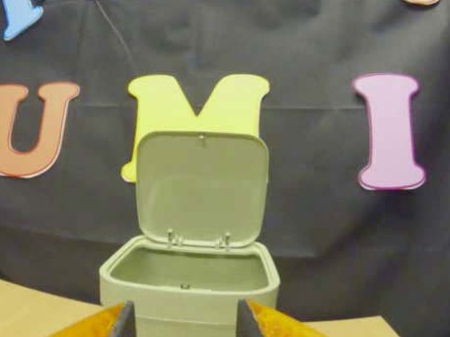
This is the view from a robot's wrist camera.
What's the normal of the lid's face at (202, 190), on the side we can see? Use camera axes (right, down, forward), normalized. (-0.01, 0.16, -0.99)
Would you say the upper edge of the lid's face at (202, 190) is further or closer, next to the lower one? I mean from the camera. closer
